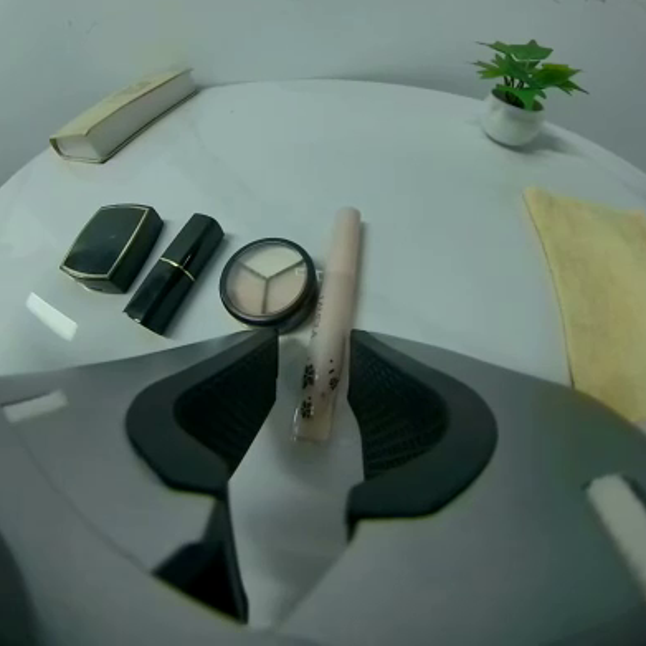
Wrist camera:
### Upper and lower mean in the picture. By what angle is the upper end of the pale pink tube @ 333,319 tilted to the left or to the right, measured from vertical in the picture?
right by 10 deg

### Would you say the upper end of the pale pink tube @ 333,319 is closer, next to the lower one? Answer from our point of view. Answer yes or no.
no

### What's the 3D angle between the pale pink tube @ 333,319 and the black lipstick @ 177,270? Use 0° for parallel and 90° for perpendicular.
8 deg

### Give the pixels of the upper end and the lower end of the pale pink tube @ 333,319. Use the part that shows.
350,208 and 311,441

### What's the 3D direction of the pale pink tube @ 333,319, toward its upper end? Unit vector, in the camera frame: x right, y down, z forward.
x=0.18, y=-0.95, z=0.26

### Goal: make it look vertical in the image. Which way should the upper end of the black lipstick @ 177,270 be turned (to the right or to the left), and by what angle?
turn it left by 33 deg

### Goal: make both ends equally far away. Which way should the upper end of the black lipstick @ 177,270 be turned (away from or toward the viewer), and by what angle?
turn it toward the viewer by 11 deg

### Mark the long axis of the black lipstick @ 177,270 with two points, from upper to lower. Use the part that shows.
213,218 and 142,326

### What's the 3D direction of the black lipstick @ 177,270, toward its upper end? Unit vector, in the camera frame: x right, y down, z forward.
x=0.31, y=-0.92, z=0.24

